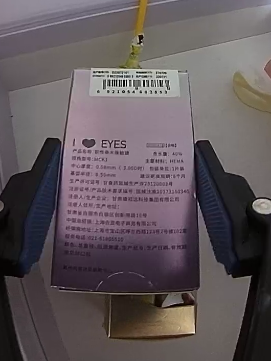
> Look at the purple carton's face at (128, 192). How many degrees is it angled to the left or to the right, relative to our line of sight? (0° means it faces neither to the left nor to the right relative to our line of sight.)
Right by 3°.
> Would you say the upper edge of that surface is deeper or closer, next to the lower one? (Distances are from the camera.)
Deeper.
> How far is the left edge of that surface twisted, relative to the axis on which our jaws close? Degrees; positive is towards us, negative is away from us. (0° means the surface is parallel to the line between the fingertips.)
1
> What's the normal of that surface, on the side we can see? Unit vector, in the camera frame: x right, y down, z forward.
[0.07, -0.24, -0.97]
